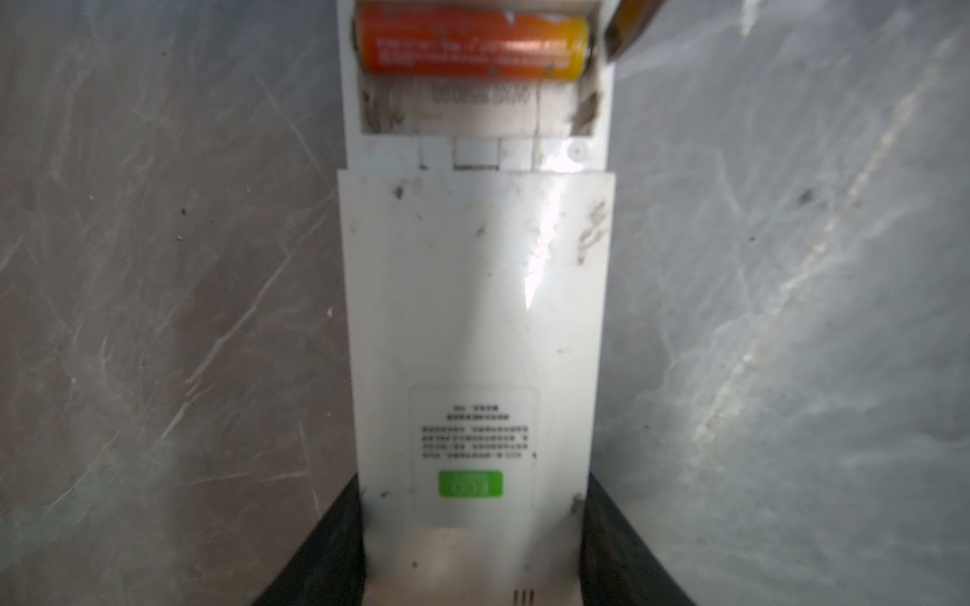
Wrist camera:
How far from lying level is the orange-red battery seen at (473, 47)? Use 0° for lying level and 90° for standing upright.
20°

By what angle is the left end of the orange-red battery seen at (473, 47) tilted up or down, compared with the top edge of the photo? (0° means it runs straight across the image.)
0°

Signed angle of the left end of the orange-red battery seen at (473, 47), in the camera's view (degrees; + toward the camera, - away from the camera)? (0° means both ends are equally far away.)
1

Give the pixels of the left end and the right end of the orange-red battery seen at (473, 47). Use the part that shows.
(355, 47) and (590, 48)

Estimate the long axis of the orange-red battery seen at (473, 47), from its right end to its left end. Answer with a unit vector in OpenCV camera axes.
[-1.00, 0.01, -0.05]

